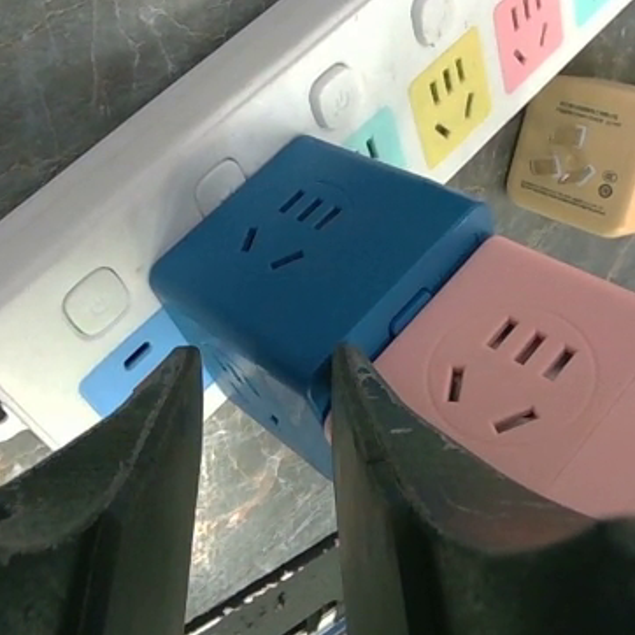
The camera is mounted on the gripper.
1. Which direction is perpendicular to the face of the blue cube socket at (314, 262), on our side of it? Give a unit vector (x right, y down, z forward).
(-0.30, -0.57, -0.77)
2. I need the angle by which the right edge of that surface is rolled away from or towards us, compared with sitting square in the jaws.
Towards us by 20°
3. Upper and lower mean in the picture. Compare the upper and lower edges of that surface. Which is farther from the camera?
The upper edge
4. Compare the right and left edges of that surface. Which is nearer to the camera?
The right edge
